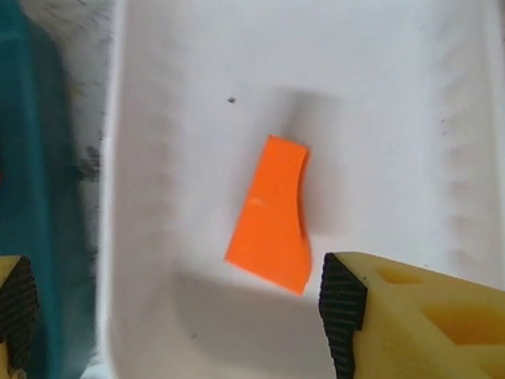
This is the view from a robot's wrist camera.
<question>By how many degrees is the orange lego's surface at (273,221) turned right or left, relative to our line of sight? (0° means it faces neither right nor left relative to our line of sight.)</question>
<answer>6° left</answer>
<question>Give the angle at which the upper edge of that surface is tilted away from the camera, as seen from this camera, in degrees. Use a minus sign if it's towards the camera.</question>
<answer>-5</answer>
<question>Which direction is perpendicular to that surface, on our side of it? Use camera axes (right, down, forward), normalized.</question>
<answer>(-0.14, 0.03, -0.99)</answer>
